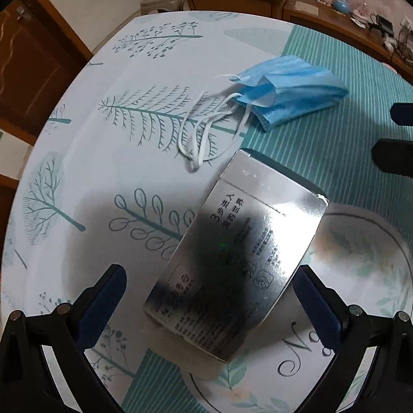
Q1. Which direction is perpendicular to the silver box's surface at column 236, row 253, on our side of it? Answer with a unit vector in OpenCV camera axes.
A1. (-0.17, -0.18, -0.97)

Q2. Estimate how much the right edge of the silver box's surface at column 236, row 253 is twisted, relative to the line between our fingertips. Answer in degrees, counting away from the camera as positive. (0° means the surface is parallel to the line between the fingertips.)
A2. -10

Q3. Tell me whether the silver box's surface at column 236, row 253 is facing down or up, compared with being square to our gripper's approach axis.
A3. up

